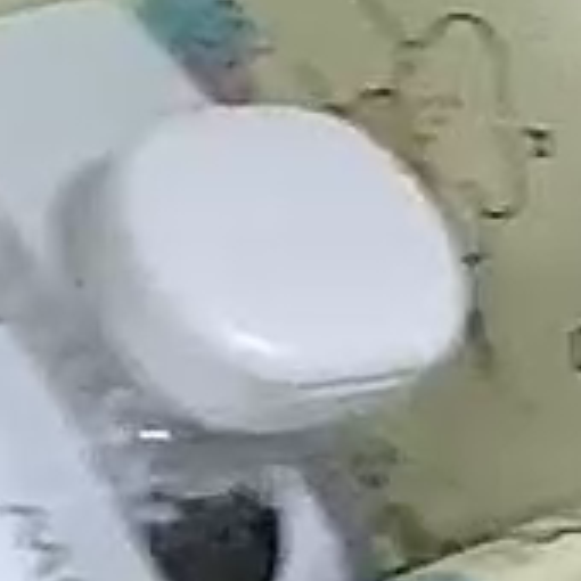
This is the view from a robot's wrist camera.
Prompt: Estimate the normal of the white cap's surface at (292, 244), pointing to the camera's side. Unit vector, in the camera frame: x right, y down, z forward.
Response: (0.42, -0.60, -0.68)

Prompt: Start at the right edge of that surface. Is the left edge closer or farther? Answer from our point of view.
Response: closer

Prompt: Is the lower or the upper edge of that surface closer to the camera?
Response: lower

